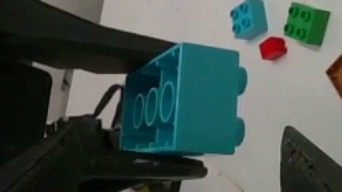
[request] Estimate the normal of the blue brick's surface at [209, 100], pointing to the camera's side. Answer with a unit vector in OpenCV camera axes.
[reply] x=0.26, y=-0.12, z=-0.96
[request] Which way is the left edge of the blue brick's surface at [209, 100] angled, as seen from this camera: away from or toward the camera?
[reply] toward the camera
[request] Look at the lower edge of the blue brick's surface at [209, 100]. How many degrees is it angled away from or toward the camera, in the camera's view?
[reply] toward the camera by 7°
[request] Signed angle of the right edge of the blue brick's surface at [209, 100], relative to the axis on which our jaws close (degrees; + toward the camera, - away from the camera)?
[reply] -18
